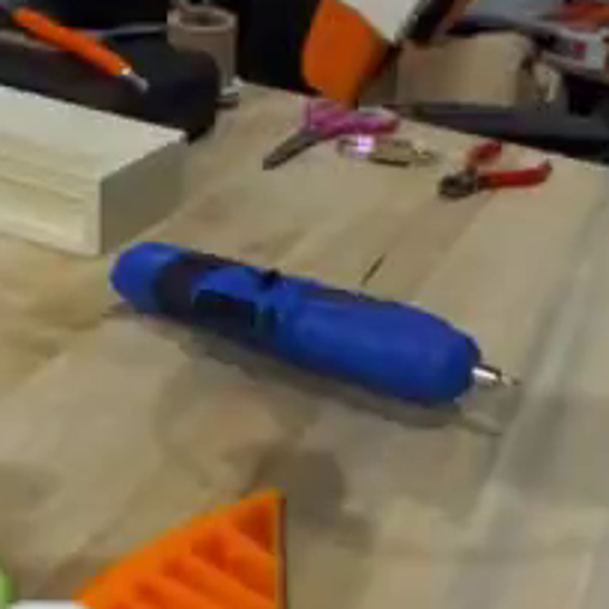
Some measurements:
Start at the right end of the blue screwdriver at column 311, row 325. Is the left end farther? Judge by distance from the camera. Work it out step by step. Ends: left column 116, row 260; right column 505, row 389
Axis, right to left (right, down, forward): [-0.88, -0.29, 0.37]
Result: Yep.
